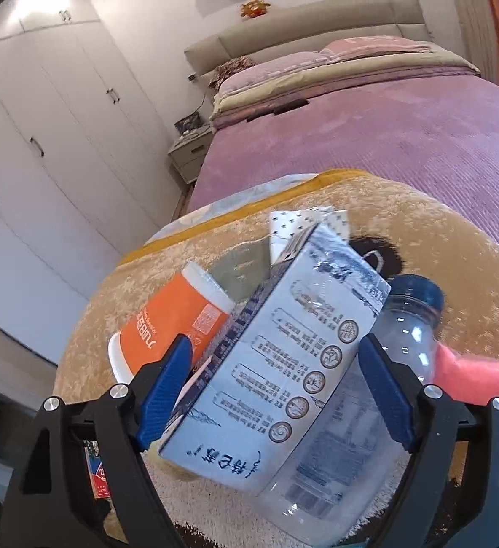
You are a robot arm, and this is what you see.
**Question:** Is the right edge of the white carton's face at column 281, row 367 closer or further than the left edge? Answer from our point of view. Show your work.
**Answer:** Normal (right, down, forward): [0.18, -0.20, -0.96]
Result: Further.

